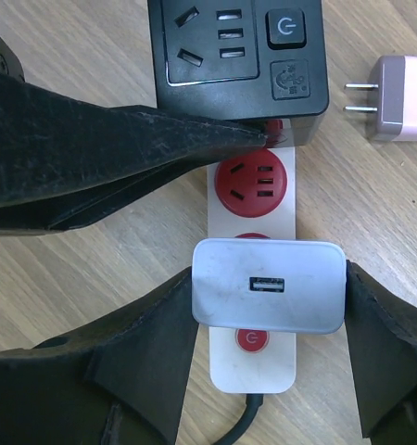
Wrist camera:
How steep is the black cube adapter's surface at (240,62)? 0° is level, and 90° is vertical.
2 degrees

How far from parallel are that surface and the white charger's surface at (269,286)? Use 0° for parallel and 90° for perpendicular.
5 degrees

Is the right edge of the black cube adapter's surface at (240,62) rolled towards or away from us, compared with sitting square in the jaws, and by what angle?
towards by 2 degrees

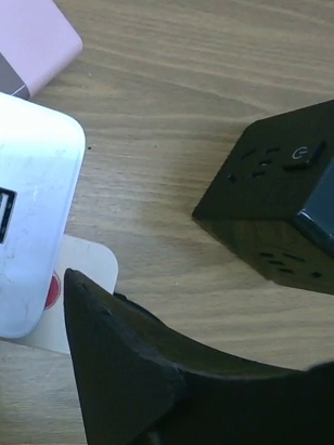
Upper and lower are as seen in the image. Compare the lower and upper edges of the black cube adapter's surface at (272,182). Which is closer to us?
lower

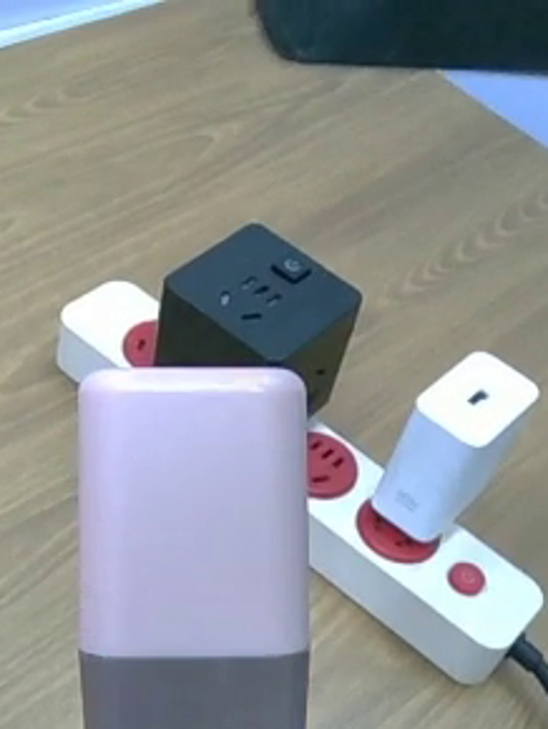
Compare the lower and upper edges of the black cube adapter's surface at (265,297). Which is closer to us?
lower

